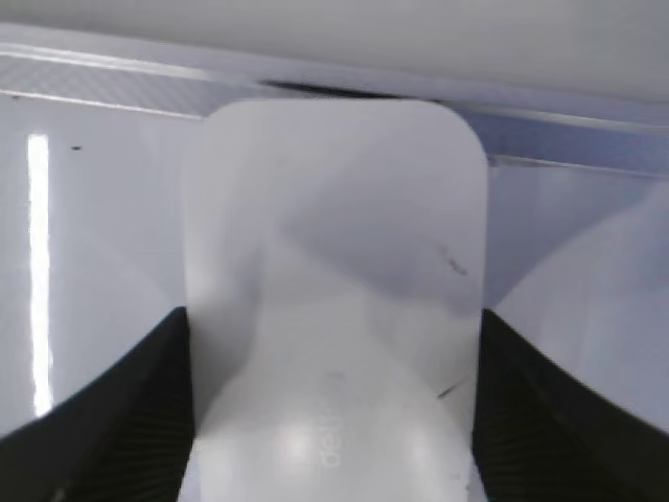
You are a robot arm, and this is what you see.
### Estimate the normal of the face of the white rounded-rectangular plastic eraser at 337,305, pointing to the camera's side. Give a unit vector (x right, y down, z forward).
x=-0.02, y=0.20, z=-0.98

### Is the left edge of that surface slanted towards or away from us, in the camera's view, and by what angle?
1° away from us

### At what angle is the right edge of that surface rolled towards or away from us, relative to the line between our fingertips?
3° towards us

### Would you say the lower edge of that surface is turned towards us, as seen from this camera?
no

